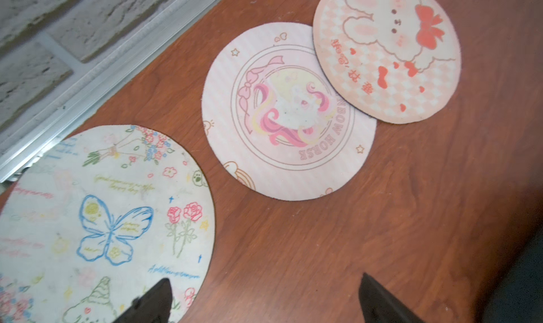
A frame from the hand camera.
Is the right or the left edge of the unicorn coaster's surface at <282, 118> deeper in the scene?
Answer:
Right
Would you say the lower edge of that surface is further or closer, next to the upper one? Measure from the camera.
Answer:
Closer
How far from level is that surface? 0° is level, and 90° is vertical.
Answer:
0°
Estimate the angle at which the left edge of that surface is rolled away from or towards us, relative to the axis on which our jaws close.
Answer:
Towards by 5°
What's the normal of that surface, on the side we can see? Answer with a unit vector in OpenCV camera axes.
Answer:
x=0.11, y=-0.22, z=-0.97
